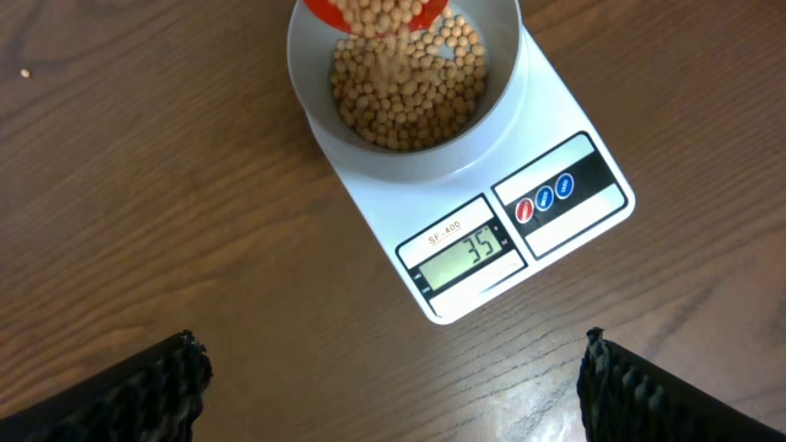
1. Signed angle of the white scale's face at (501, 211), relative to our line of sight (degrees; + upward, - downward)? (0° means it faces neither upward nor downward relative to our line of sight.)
-1
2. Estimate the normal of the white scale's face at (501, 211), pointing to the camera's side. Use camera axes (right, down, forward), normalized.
(-0.09, 0.05, -0.99)
